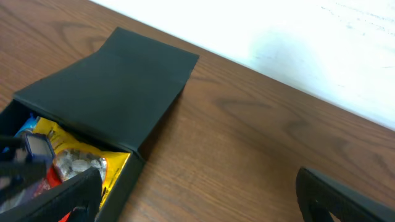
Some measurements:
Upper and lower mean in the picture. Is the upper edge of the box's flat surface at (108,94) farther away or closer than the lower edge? farther away
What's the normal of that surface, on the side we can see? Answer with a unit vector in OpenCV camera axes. [0.22, -0.72, -0.66]
